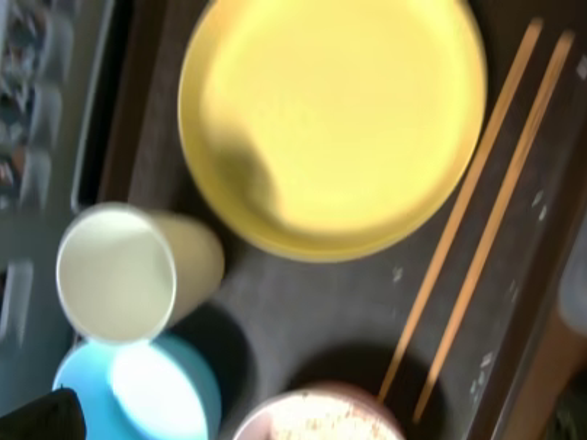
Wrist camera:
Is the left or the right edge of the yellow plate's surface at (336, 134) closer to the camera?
The right edge.
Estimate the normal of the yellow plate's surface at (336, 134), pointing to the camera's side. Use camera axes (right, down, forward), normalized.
[-0.29, 0.03, -0.96]
